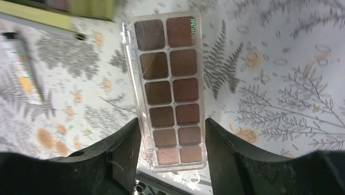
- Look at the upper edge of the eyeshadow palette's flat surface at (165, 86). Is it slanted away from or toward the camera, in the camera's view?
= Toward.
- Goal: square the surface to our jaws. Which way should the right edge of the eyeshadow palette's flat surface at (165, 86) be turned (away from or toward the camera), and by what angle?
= Turn it toward the camera by 2°.
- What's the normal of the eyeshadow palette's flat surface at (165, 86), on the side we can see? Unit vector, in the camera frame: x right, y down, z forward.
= [0.02, 0.37, -0.93]
